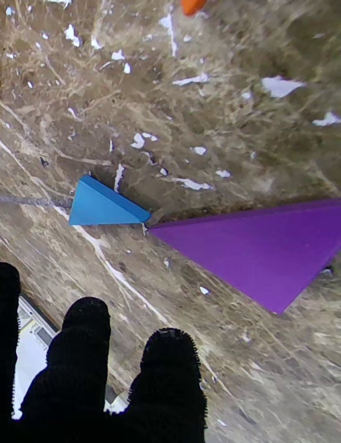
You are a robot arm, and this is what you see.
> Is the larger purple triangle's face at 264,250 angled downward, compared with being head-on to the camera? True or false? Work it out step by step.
Normal (right, down, forward): [-0.56, 0.49, -0.67]
Result: true
